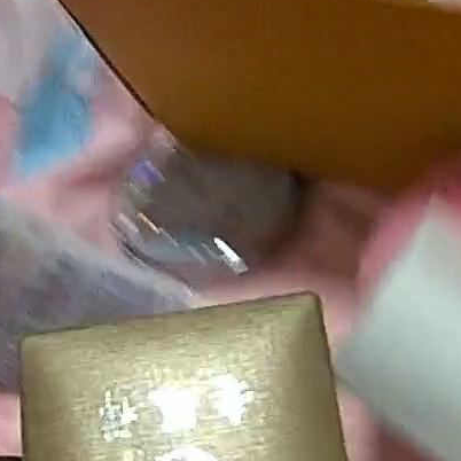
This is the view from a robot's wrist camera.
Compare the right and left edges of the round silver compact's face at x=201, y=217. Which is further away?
Left.
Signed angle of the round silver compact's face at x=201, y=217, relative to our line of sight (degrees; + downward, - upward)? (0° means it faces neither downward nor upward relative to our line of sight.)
-23
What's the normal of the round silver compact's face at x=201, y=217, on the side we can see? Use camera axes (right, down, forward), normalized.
(-0.25, -0.37, -0.90)
